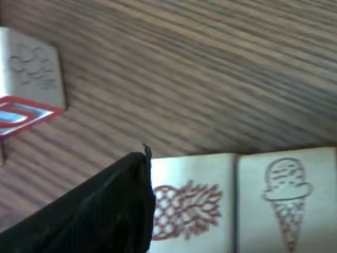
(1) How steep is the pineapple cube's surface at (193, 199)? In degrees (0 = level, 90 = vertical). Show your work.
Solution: Normal (right, down, forward): [-0.48, -0.16, -0.86]
Up: [-0.47, -0.17, -0.87]
Result: 1°
